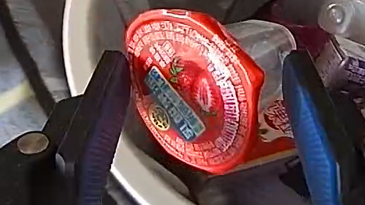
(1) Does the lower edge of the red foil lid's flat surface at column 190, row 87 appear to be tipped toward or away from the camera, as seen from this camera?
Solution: Away
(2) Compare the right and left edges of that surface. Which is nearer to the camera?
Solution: Right
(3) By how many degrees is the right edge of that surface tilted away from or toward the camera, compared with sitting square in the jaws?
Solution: Toward by 33 deg
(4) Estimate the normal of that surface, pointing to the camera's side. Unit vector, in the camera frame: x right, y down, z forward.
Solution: [-0.58, 0.28, -0.77]
